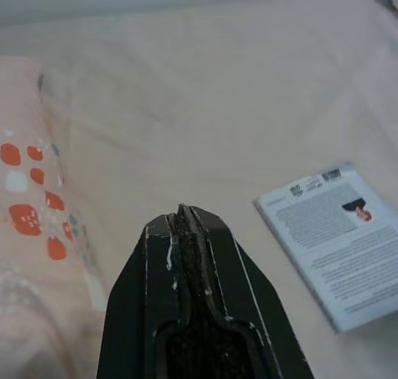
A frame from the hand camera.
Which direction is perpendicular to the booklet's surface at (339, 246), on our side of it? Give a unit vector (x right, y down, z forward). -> x=-0.05, y=-0.56, z=-0.82
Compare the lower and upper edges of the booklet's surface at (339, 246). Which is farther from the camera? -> the upper edge
